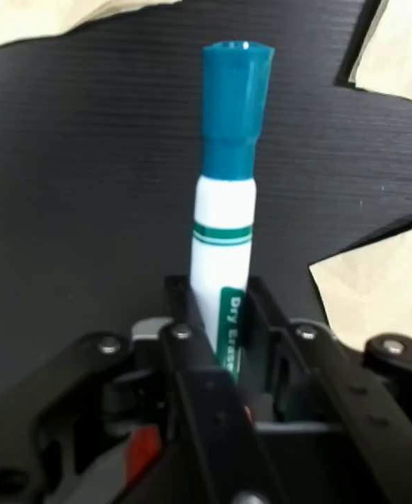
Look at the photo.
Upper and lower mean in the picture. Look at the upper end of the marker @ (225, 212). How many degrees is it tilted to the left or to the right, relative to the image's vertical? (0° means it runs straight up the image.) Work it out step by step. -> Ends: upper (234, 41); lower (216, 375)
Result: To the right by 3°.
